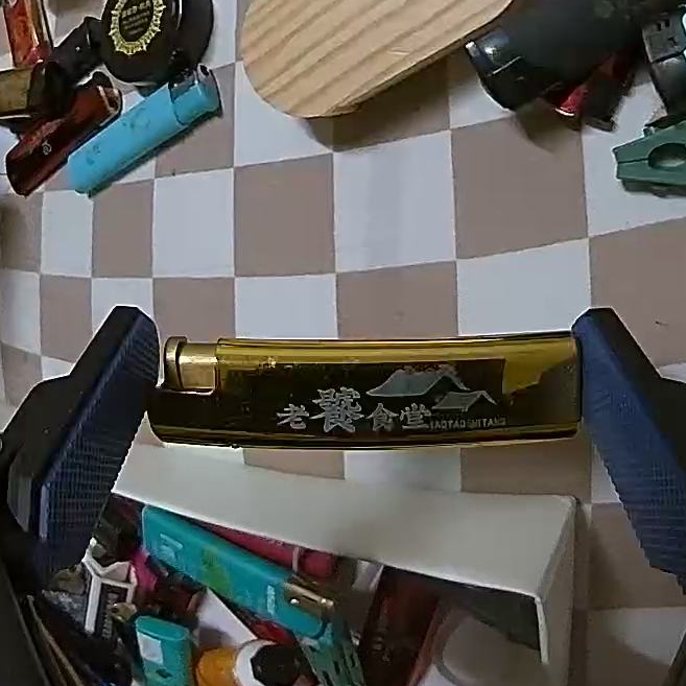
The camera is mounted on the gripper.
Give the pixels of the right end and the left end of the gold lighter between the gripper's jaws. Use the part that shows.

x=583, y=385 and x=149, y=391

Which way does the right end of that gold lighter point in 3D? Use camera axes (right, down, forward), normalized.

x=1.00, y=-0.01, z=-0.06

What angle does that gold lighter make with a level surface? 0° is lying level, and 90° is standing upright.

25°

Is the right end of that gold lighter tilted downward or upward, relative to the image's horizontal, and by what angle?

upward by 1°

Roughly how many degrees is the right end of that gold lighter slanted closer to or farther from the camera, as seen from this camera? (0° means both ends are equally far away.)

closer to the camera by 2°

